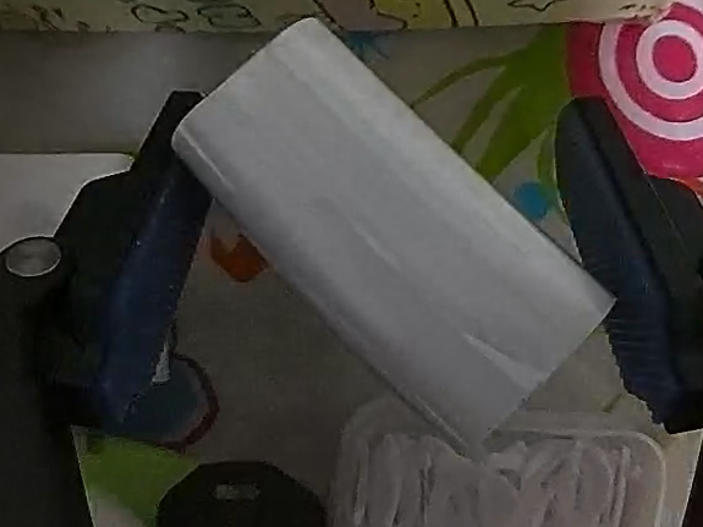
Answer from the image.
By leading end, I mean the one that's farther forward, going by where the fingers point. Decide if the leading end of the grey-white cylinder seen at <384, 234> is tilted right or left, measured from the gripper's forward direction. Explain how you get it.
Ends: upper <240, 68>; lower <536, 390>
Axis, lower to upper (right, down, forward): (-0.64, -0.75, 0.16)
Fingers: (0.04, -0.66, 0.75)
Result: Left
